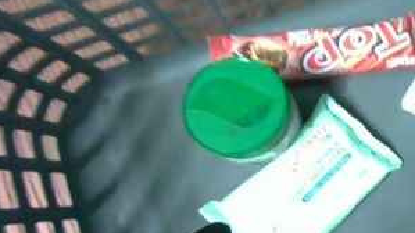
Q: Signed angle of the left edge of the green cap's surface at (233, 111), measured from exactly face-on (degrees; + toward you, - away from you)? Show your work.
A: Normal (right, down, forward): [-0.24, -0.29, -0.93]
Result: -11
